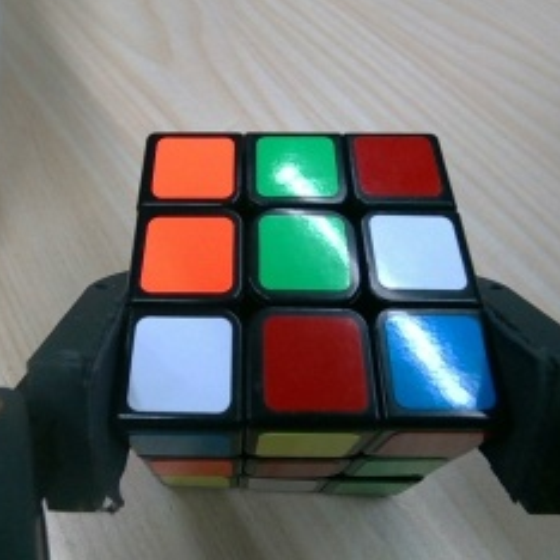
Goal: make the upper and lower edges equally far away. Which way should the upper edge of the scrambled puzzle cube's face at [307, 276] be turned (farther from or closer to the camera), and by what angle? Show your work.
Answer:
Normal (right, down, forward): [0.06, -0.47, -0.88]
Result: turn it closer to the camera by 29°
